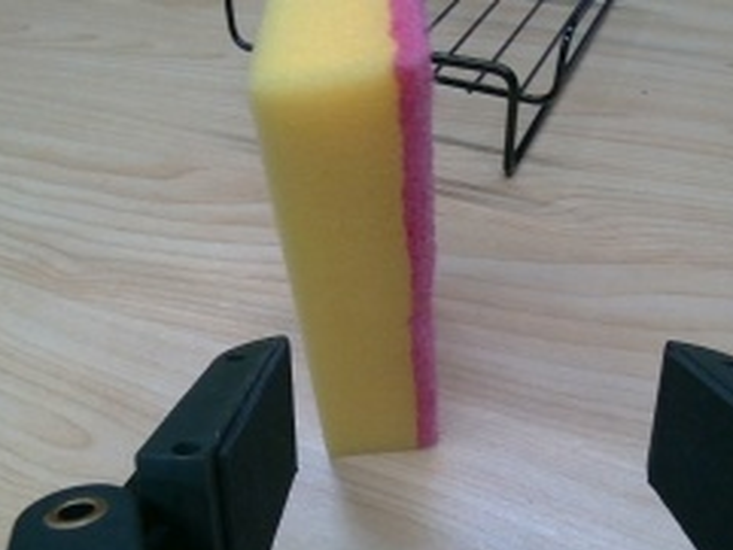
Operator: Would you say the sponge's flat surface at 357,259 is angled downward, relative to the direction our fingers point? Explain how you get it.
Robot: Normal (right, down, forward): (0.01, 0.67, -0.75)
Fingers: (0.07, -0.18, 0.98)
Result: Yes.
